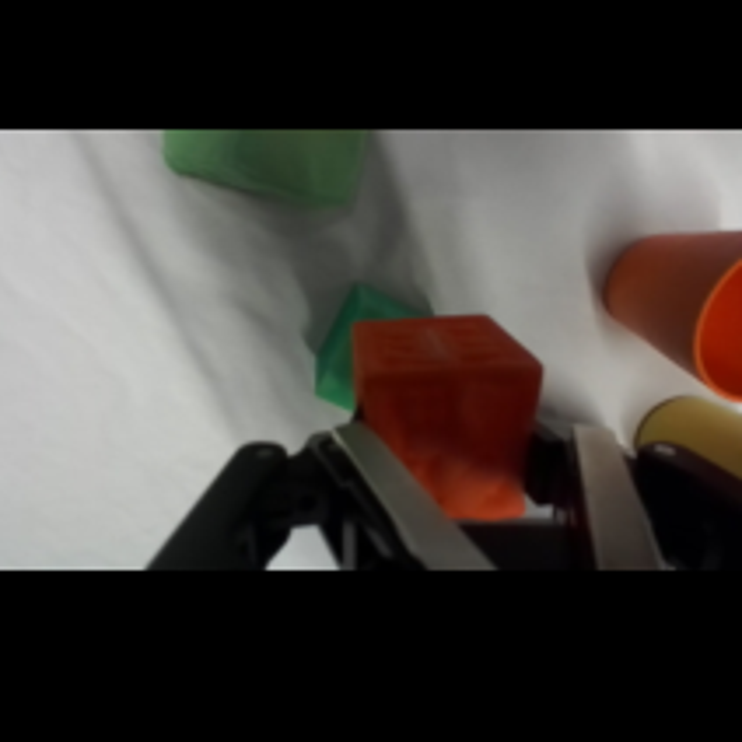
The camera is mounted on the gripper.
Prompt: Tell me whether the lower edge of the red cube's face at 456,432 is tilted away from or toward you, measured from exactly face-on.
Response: Away

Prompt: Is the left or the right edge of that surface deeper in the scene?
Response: Right

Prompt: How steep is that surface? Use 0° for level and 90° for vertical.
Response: 1 deg

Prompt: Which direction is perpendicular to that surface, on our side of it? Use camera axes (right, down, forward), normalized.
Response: [0.11, 0.35, -0.93]

